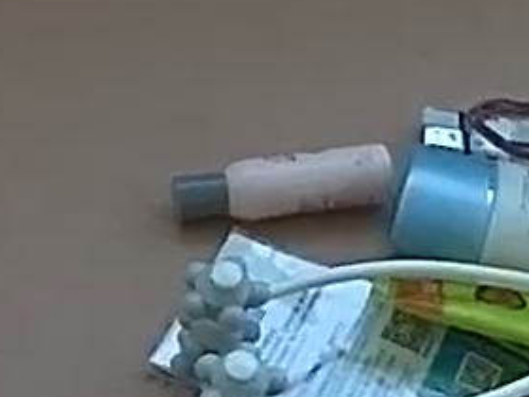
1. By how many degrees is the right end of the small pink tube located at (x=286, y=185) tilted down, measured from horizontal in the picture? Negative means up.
-7
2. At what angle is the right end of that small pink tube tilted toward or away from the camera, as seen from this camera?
8 degrees away
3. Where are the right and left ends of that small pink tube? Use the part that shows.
(x=399, y=171) and (x=173, y=199)
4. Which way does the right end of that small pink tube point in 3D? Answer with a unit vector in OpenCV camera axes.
x=0.99, y=-0.12, z=0.12
